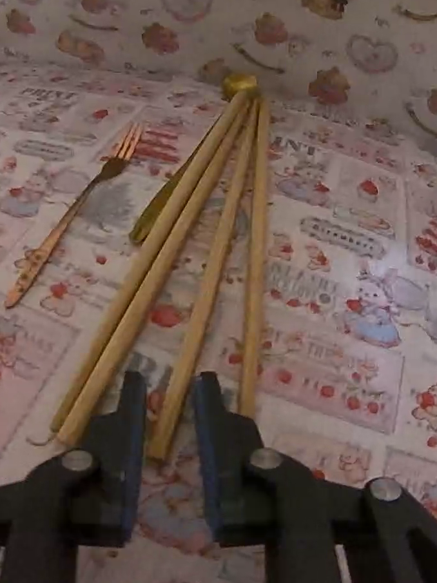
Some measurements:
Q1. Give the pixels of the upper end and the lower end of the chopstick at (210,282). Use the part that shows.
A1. (258,104) and (156,458)

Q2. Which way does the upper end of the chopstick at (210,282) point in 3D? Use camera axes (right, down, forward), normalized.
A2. x=0.21, y=-0.78, z=0.59

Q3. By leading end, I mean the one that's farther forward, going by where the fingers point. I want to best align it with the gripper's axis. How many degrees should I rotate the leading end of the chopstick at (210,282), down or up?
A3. Turn it 39° down

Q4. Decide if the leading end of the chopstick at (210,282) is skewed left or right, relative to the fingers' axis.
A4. Right

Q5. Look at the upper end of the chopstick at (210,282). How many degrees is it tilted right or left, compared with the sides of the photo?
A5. 16° right

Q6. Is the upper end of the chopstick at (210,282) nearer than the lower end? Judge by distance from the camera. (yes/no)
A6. No

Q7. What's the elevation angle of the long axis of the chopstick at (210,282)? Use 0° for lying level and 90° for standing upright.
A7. 0°

